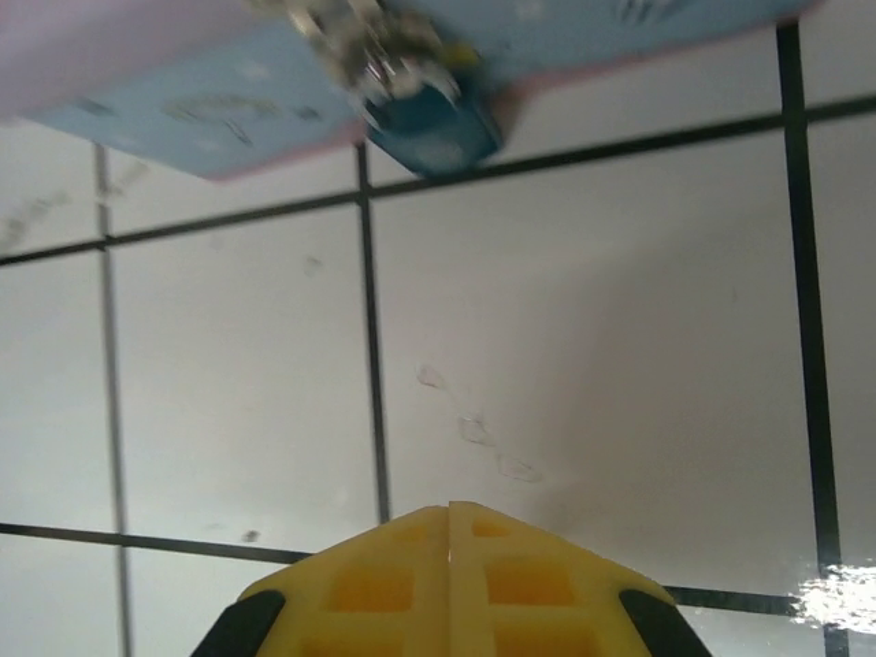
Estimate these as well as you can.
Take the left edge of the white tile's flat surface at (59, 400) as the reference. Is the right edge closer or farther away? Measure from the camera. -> closer
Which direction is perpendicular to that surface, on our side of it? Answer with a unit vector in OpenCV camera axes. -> (-0.36, 0.00, -0.93)
